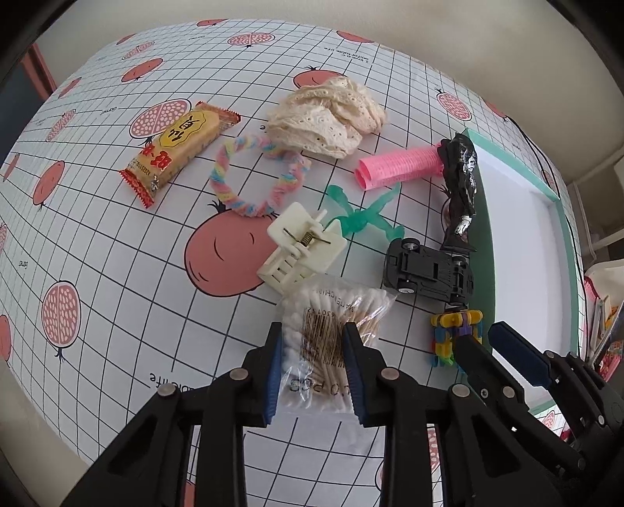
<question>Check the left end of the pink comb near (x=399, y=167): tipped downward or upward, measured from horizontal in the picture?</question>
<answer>Down</answer>
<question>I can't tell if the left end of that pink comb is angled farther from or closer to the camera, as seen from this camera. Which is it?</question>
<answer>Closer</answer>
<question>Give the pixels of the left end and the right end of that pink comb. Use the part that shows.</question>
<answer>(x=355, y=178) and (x=443, y=157)</answer>
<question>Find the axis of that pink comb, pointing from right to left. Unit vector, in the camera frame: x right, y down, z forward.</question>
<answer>[-0.91, 0.36, -0.19]</answer>
